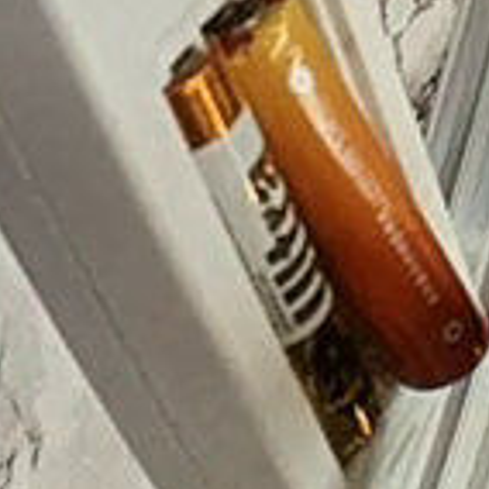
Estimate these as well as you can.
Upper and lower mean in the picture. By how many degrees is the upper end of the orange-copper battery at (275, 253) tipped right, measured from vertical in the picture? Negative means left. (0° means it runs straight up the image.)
-25
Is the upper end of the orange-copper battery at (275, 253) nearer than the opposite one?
yes
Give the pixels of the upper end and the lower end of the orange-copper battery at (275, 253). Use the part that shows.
(184, 56) and (369, 450)
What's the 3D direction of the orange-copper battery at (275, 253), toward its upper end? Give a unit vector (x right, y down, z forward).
(-0.35, -0.74, -0.58)
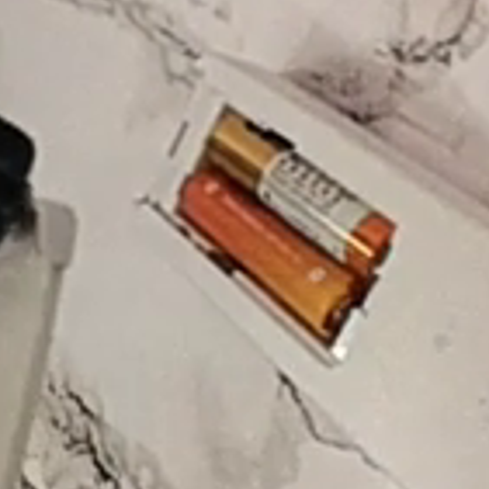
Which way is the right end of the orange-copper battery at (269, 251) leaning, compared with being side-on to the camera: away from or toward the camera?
toward
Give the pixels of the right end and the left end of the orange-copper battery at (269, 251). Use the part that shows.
(353, 318) and (185, 183)
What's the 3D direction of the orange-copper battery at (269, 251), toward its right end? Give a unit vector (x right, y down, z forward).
(0.55, 0.44, -0.71)
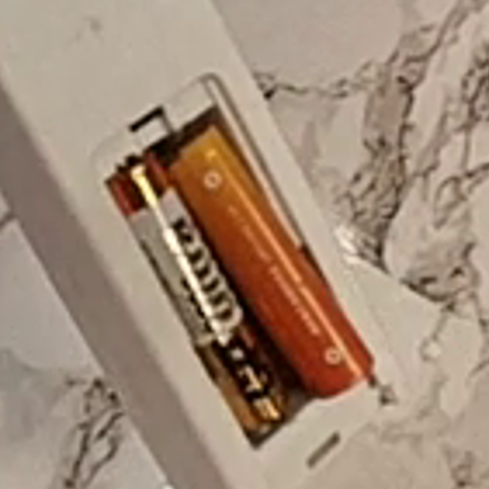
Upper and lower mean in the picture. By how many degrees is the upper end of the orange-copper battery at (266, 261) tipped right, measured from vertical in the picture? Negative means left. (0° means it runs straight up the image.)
-32
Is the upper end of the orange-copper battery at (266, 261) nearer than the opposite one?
yes
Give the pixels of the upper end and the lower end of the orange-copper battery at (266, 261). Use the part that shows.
(183, 130) and (349, 392)
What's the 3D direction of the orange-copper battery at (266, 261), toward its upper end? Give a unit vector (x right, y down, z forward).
(-0.52, -0.83, -0.19)
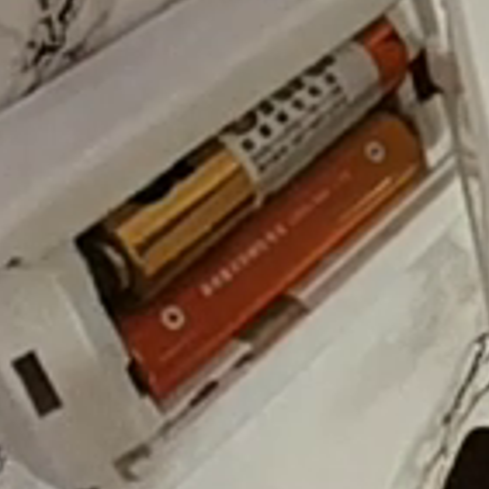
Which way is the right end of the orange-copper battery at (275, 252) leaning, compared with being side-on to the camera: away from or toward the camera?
away
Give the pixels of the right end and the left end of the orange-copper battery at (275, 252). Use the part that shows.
(413, 130) and (136, 373)
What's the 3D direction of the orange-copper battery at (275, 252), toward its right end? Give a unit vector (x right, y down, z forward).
(0.68, -0.59, 0.44)
